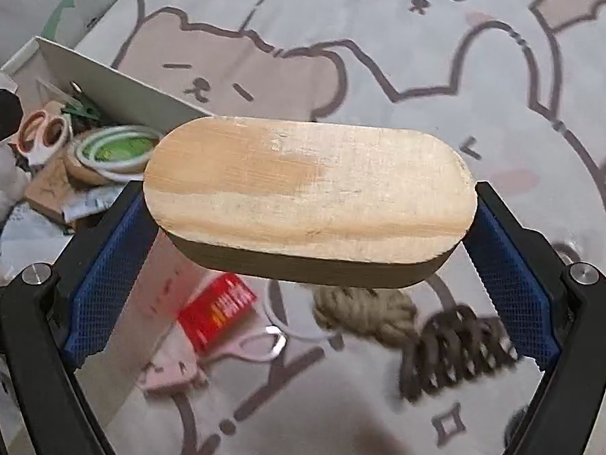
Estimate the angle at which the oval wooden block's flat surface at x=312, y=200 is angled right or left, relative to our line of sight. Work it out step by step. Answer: Normal (right, down, forward): (-0.04, -0.31, -0.95)
Result: left by 1°
